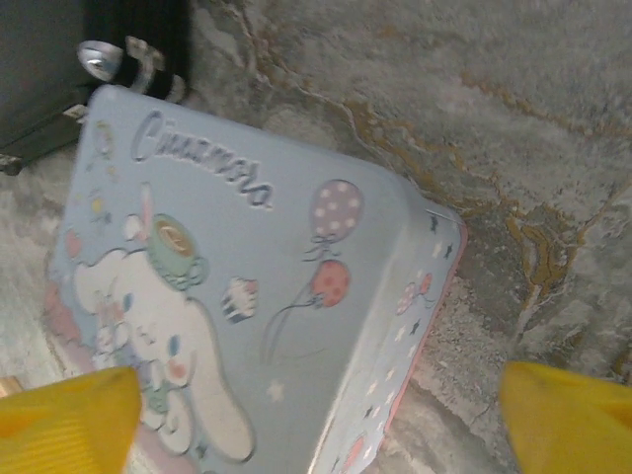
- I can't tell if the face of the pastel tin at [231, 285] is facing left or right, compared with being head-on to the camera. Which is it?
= Left
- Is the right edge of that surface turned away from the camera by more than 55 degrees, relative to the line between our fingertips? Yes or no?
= No
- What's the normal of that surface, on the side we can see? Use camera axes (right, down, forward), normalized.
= x=-0.56, y=-0.05, z=-0.83
